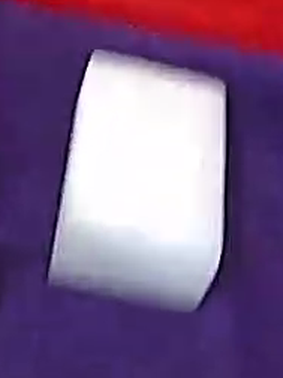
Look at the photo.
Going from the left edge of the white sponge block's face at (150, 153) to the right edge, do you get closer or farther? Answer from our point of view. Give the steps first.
Normal (right, down, forward): x=0.24, y=-0.62, z=-0.75
Result: Farther
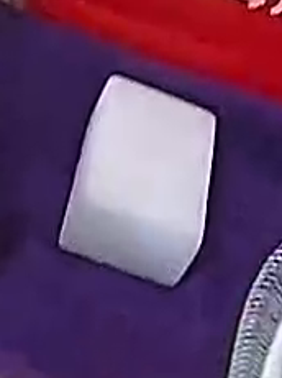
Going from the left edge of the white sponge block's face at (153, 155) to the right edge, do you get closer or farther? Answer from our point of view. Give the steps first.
Normal (right, down, forward): x=0.35, y=-0.66, z=-0.67
Result: Farther
